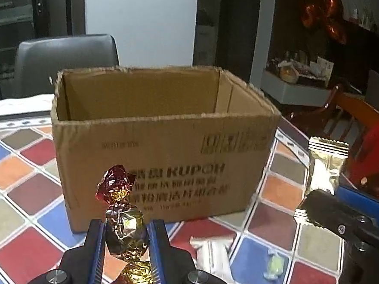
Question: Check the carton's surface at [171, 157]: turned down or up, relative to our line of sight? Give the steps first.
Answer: Normal (right, down, forward): [0.32, 0.56, -0.76]
Result: Down.

